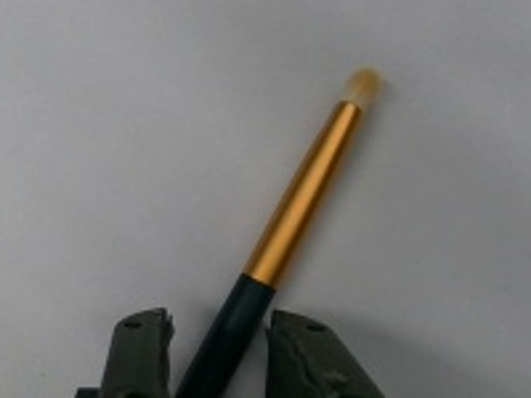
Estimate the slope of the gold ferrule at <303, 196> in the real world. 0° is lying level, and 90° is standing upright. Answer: 0 degrees
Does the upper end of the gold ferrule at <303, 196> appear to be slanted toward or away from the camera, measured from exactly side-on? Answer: away
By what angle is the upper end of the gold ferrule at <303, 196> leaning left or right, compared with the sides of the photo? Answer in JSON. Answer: {"direction": "right", "degrees": 28}
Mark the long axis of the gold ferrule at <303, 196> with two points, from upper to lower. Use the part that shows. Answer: <352, 105> and <258, 281>
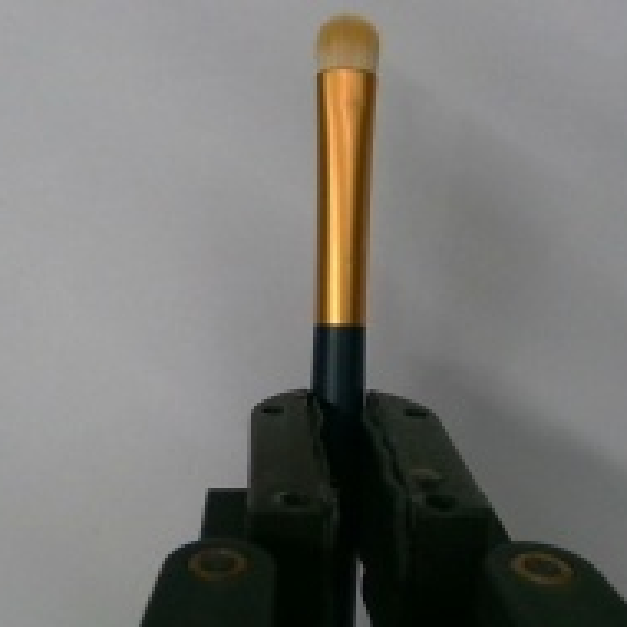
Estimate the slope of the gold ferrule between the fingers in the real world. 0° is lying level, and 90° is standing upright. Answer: 16 degrees
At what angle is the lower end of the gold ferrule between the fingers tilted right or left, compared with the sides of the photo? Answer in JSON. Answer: {"direction": "left", "degrees": 1}
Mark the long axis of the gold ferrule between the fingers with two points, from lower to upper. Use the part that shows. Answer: <341, 325> and <346, 70>
